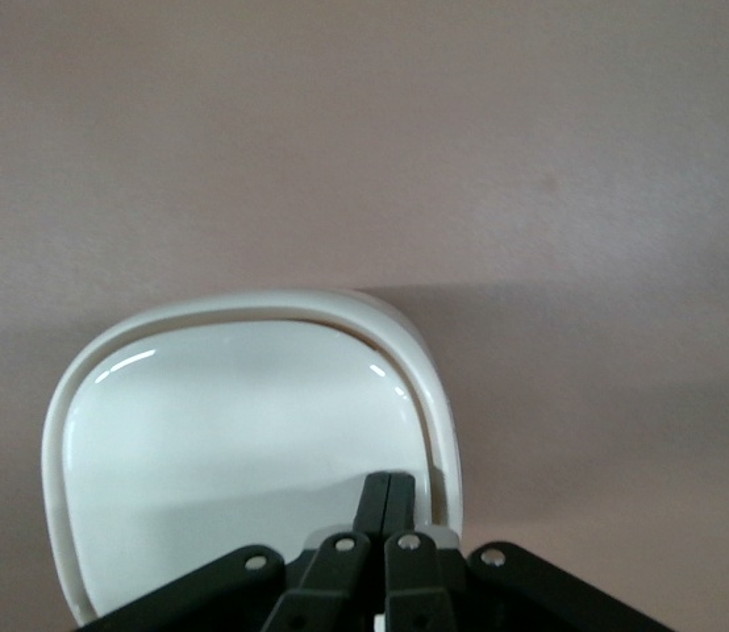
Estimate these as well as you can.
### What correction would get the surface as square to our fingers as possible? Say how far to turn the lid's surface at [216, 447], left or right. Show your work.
Normal (right, down, forward): x=-0.12, y=0.18, z=-0.98
Fingers: x=0.13, y=-0.13, z=0.98
Result: 0°

